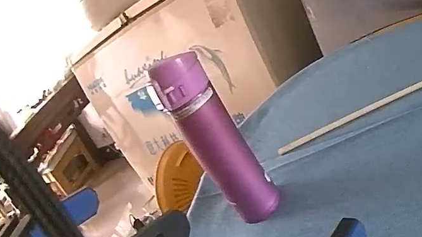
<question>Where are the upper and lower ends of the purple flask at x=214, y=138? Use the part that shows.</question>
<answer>x=166, y=56 and x=270, y=216</answer>
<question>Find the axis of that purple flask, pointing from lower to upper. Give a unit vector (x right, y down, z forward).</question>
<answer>x=-0.53, y=-0.78, z=-0.33</answer>
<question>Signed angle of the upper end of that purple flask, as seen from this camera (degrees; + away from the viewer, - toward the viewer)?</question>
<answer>-23</answer>
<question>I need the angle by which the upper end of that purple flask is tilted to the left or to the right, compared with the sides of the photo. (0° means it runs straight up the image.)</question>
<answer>33 degrees to the left</answer>
